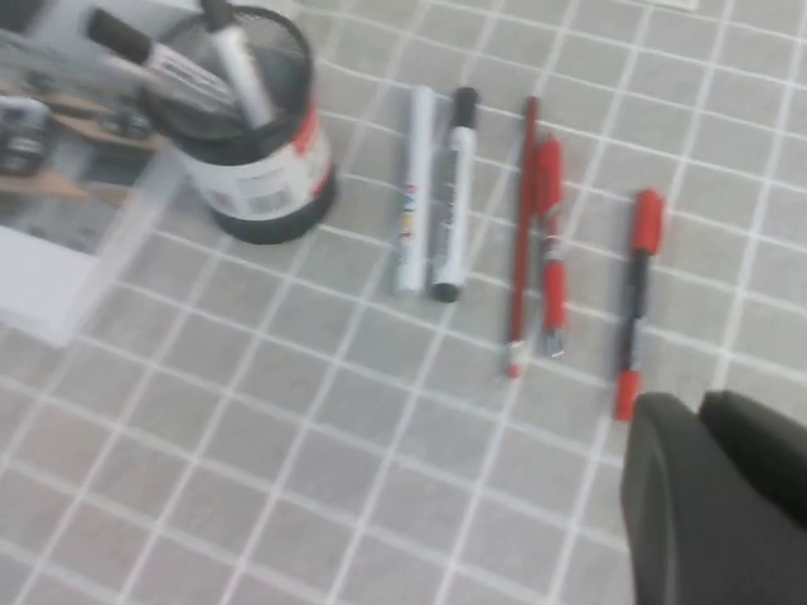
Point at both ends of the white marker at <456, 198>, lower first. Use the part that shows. <445, 302> and <469, 88>
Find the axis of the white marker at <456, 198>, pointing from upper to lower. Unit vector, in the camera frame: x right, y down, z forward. (-0.12, 0.89, -0.43)
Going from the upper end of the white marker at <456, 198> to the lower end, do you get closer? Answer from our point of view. yes
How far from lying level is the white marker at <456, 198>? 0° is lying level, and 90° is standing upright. 0 deg
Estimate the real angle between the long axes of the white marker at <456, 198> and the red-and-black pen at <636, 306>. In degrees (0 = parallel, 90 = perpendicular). 7 deg
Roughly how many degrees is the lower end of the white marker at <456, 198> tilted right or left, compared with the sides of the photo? left by 6 deg
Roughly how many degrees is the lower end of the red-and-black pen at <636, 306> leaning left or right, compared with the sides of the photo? left by 7 deg
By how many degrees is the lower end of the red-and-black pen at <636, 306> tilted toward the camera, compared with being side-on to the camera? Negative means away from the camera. 25
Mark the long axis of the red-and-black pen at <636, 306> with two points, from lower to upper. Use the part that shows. <622, 420> and <651, 190>
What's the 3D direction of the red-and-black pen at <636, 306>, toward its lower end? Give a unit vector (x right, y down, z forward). (-0.22, 0.90, -0.38)
